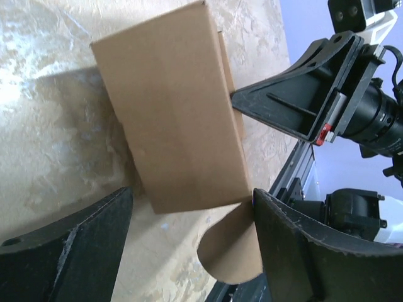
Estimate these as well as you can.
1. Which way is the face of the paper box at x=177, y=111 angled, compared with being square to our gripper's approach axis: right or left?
Left
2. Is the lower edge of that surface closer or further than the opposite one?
Further
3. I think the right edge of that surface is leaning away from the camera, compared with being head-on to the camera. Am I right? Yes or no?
No
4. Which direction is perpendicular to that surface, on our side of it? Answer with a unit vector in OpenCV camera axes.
(-0.18, 0.30, -0.94)
